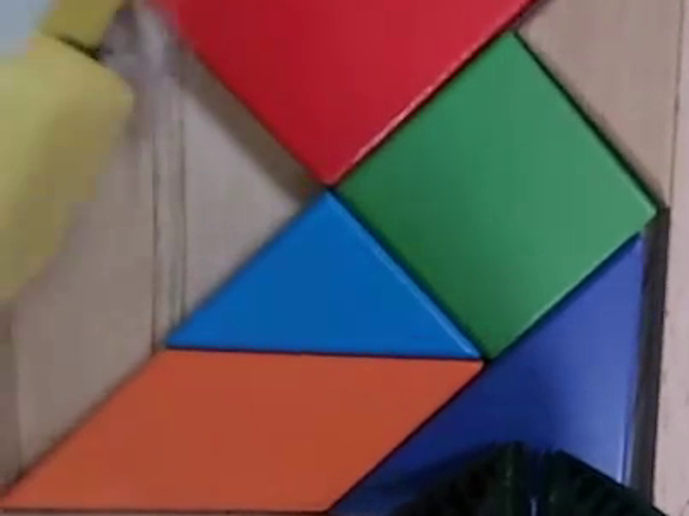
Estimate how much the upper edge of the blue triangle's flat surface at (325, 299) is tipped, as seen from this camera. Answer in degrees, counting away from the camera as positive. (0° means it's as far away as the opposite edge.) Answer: -8
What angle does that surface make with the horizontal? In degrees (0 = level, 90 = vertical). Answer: 5°.
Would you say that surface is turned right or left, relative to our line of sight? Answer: Left.
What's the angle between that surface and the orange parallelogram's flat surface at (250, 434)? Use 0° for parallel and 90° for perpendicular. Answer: 2°.
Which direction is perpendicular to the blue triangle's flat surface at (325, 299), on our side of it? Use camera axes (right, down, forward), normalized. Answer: x=-0.18, y=0.08, z=-0.98
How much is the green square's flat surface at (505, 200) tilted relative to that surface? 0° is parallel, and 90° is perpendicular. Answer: 1°.
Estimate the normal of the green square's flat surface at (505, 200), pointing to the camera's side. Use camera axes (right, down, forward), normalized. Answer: x=-0.18, y=0.06, z=-0.98
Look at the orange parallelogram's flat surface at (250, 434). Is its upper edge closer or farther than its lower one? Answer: Closer.
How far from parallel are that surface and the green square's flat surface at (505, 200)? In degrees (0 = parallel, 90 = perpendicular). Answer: 2°.
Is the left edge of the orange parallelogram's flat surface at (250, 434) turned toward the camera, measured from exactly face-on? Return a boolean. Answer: False
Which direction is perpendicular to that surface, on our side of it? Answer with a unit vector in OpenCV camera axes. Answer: x=-0.15, y=0.09, z=-0.98
